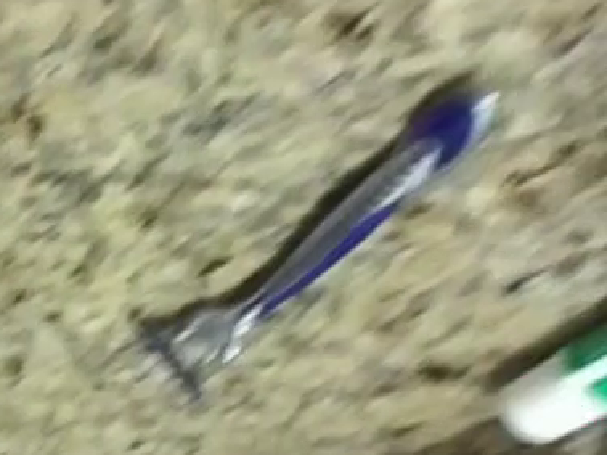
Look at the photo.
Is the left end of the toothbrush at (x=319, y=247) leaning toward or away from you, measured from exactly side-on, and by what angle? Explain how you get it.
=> Ends: left (x=172, y=379); right (x=492, y=93)
Axis, right to left (right, down, forward): [-0.56, 0.59, 0.58]
Result: 36 deg away
